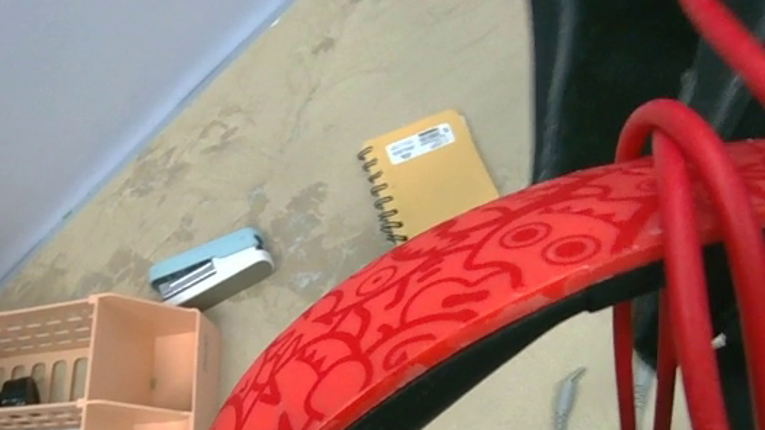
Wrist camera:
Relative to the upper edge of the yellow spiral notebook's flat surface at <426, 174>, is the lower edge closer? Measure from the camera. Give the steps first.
Normal (right, down, forward): [-0.13, -0.50, -0.86]
Result: yes
